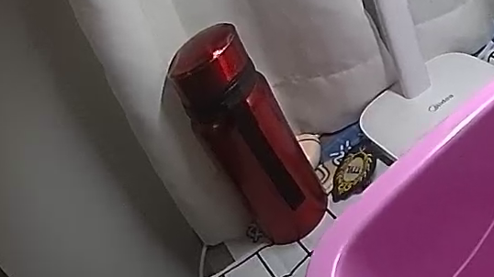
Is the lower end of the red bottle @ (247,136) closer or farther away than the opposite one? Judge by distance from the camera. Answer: farther away
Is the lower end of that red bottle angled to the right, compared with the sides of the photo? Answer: yes
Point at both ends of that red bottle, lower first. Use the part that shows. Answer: (310,232) and (193,35)
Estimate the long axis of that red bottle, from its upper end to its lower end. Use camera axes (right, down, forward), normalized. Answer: (0.51, 0.75, 0.42)
